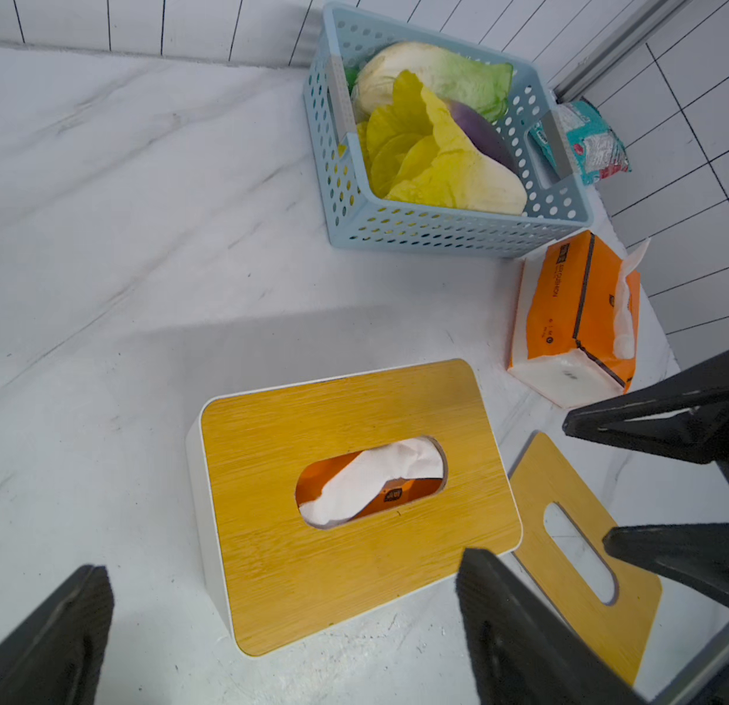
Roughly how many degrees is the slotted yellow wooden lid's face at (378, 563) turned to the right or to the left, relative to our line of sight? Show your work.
Normal (right, down, forward): (0.54, -0.27, -0.80)
Result: 34° right.

